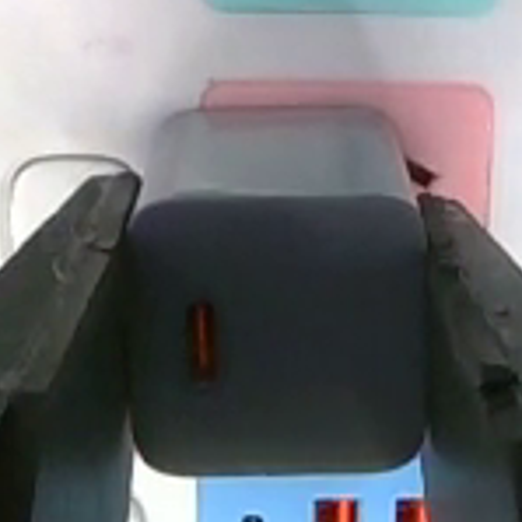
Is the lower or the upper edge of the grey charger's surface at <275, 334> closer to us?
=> The upper edge.
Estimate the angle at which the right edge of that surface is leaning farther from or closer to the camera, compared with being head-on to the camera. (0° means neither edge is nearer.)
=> 1 degree closer to the camera.
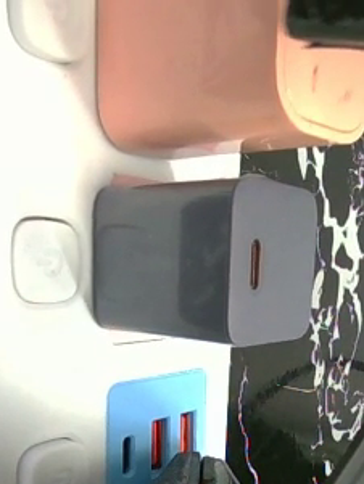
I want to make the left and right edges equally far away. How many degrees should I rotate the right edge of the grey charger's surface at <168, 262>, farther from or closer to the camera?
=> Turn it 41 degrees farther from the camera.
